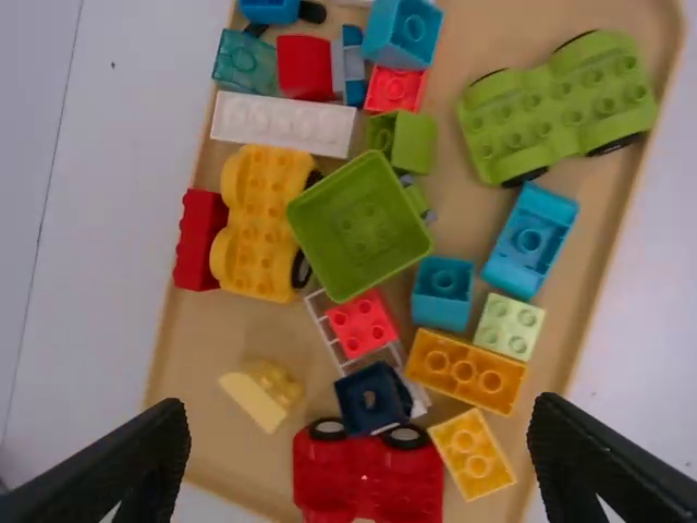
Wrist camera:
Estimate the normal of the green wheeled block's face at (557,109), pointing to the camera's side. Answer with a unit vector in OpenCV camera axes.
[-0.26, 0.00, -0.97]
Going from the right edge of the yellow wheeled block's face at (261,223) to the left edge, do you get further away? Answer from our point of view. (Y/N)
Y
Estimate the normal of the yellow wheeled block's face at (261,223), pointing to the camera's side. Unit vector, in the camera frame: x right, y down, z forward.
[-0.37, 0.06, -0.93]
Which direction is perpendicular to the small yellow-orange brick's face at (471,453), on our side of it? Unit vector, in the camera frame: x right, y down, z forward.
[-0.22, -0.02, -0.97]
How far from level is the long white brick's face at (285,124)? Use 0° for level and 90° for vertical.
11°
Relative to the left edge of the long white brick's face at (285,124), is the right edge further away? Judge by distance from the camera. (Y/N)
N
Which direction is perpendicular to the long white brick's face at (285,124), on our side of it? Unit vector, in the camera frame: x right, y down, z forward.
[-0.27, 0.23, -0.94]
